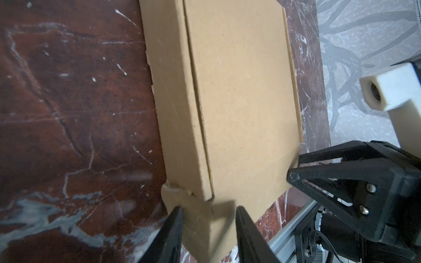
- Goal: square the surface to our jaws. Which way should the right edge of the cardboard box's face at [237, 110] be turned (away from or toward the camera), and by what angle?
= turn it toward the camera by 41 degrees
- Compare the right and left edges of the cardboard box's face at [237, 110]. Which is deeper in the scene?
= right
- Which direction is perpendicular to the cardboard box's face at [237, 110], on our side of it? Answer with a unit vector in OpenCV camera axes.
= [0.66, -0.06, -0.74]
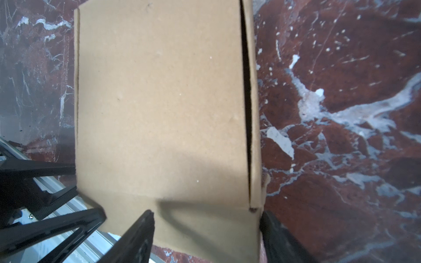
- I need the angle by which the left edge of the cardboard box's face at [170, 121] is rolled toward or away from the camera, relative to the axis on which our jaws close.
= away by 22 degrees
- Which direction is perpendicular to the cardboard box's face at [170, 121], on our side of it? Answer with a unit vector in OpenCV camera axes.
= [-0.35, 0.01, -0.94]
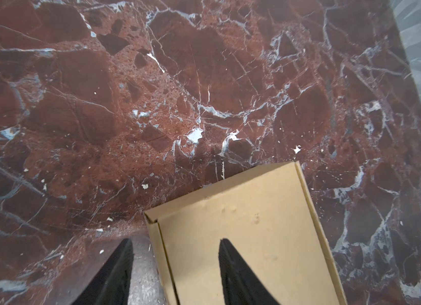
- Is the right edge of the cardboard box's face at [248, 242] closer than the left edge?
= no
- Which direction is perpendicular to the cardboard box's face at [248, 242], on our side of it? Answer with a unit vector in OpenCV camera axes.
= [0.50, -0.16, -0.85]
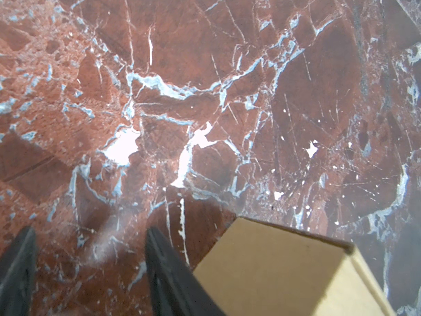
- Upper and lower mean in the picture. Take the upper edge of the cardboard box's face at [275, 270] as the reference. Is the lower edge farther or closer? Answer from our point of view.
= closer
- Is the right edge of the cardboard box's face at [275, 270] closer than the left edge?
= yes
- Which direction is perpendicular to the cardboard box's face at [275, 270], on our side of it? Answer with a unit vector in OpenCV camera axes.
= [-0.46, -0.80, -0.39]
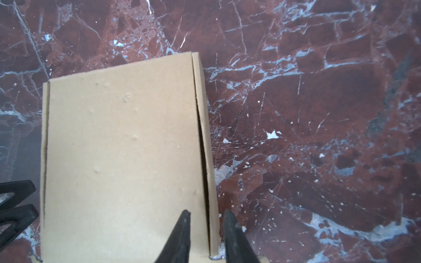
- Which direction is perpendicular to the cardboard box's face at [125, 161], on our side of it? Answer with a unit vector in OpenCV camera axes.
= [-0.09, -0.12, -0.99]
